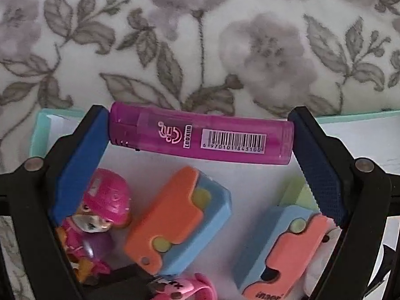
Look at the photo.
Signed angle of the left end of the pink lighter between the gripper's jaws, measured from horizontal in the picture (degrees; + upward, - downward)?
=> 7
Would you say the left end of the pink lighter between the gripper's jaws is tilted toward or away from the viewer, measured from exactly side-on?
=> Away
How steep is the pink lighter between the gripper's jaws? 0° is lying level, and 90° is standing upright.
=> 9 degrees
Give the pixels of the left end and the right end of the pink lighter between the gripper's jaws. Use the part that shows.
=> [108, 121] and [292, 144]
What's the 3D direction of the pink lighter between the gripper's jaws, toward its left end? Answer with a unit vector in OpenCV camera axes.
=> [-0.98, -0.13, 0.13]
